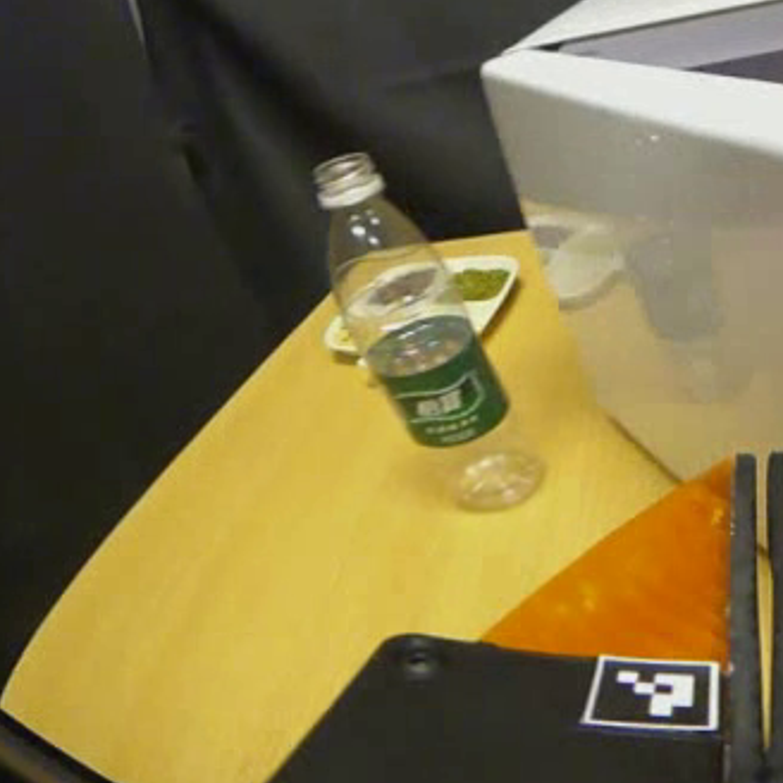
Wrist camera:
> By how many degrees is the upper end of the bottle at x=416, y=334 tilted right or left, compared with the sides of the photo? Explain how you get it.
Ends: upper x=339, y=156; lower x=513, y=504
Result: left by 27°
